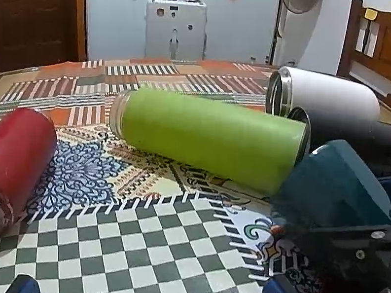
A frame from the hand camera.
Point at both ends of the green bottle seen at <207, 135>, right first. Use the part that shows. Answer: <301, 168> and <111, 107>
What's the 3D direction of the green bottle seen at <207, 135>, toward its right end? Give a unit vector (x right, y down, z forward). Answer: x=0.89, y=0.30, z=-0.35
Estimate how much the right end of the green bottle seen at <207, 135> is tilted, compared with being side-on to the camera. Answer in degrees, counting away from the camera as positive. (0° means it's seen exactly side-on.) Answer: -21
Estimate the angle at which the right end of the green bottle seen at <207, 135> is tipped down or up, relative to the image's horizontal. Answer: Down by 18 degrees
